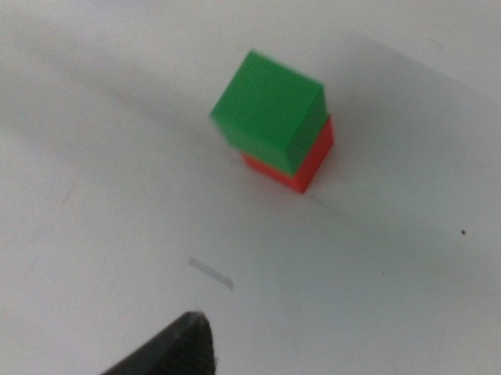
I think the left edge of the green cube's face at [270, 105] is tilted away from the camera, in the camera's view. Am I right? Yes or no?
yes
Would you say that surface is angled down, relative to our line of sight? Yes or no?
no
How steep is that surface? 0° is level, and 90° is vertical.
5°
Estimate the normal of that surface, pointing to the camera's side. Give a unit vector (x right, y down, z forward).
x=-0.24, y=-0.25, z=-0.94
